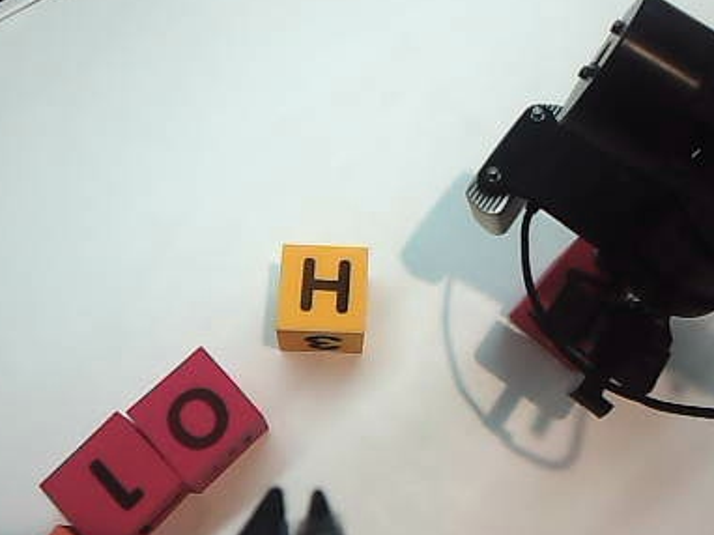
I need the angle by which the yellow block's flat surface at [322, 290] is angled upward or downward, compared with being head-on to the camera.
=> Upward by 15 degrees
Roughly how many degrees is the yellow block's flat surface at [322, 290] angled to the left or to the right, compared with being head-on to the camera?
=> To the left by 5 degrees
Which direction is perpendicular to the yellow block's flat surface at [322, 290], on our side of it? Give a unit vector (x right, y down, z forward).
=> (-0.05, -0.28, -0.96)
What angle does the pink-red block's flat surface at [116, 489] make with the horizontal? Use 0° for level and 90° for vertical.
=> 0 degrees
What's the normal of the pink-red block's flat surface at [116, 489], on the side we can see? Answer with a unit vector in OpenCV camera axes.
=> (0.01, -0.31, -0.95)
